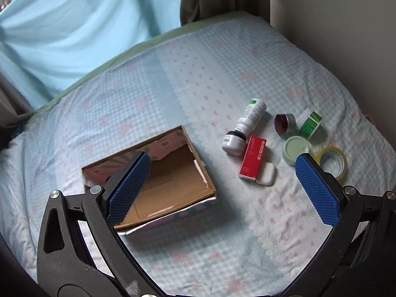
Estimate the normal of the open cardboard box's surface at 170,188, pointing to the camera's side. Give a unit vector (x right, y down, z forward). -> x=-0.17, y=-0.28, z=-0.94
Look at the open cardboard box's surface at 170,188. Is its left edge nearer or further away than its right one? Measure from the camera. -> further away
